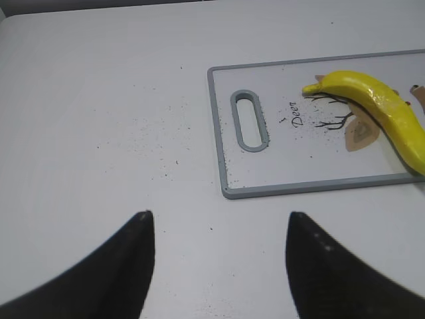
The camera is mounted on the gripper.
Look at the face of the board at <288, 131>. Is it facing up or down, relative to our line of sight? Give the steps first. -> Normal (right, down, forward): (-0.03, -0.58, -0.82)
Result: up
